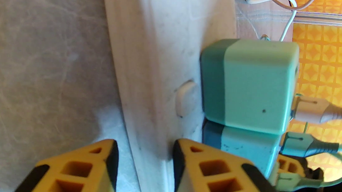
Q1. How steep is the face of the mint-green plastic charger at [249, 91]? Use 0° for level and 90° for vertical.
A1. 85°.

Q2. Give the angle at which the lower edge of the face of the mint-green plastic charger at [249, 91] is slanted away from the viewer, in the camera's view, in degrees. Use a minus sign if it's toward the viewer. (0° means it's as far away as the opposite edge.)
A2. 30

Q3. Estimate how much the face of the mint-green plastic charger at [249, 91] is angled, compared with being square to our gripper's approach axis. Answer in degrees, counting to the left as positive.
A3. 44

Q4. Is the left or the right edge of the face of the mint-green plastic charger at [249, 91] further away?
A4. Left.

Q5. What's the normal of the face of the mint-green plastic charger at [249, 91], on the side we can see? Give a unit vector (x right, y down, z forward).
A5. [-0.56, 0.47, -0.68]

